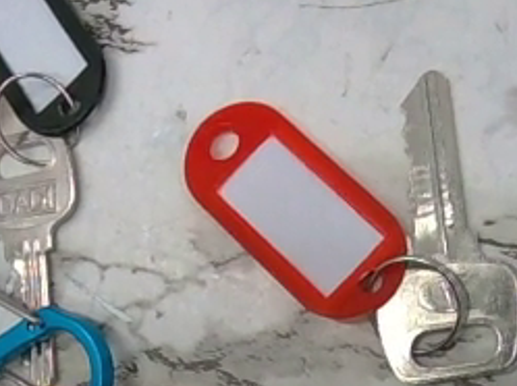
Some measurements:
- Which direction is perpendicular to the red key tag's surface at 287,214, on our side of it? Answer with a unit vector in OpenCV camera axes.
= x=-0.27, y=-0.37, z=-0.89
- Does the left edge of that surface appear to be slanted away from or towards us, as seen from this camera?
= Away.
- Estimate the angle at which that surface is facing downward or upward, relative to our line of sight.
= 21 degrees up.
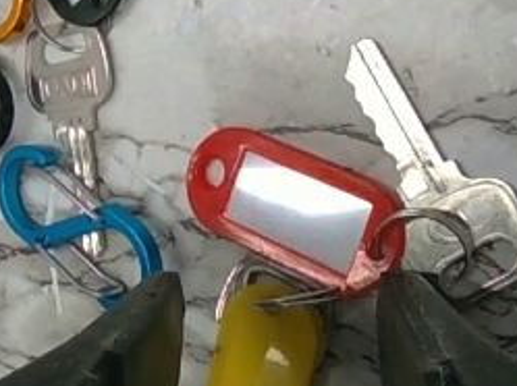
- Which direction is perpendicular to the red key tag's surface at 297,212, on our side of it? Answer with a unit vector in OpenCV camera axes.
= x=-0.48, y=0.06, z=-0.87
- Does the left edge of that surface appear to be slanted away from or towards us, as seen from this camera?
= Away.
